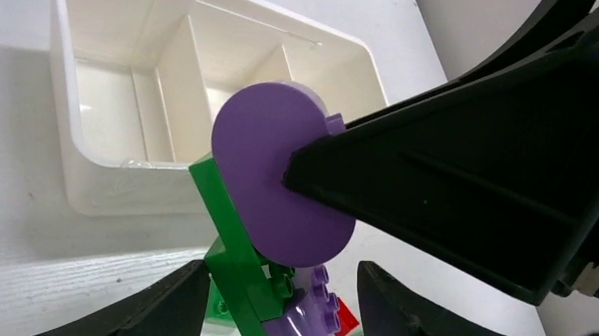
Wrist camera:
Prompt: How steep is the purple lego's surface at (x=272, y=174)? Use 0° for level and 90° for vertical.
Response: 63 degrees.

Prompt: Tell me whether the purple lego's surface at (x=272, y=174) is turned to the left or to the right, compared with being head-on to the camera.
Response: Left.

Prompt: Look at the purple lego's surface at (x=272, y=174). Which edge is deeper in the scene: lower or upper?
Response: Lower.

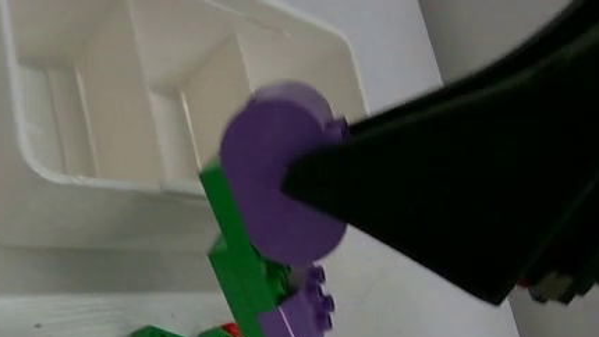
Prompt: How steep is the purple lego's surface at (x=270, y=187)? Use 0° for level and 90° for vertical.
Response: 74 degrees.

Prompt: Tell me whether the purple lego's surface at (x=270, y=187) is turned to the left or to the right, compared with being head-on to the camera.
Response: Left.

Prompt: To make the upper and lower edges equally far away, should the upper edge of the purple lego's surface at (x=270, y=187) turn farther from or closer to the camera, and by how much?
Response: Turn it farther from the camera by 21 degrees.

